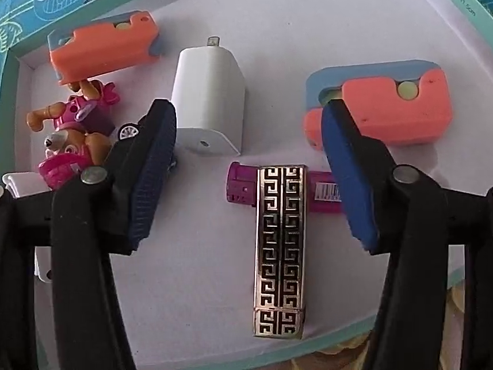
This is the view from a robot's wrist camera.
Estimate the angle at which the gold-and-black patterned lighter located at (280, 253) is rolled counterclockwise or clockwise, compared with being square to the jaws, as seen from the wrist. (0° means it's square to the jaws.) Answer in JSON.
{"direction": "none", "degrees": 0}

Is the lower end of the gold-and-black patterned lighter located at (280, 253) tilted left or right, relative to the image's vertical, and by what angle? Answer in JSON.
{"direction": "none", "degrees": 0}

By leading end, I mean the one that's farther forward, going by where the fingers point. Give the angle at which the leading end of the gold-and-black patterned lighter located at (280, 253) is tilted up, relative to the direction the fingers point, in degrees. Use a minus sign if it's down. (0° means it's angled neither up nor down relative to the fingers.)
47

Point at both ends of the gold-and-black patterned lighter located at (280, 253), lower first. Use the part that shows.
(279, 339) and (279, 165)

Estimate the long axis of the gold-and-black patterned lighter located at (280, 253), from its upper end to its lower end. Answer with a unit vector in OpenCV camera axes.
[0.00, 1.00, -0.01]

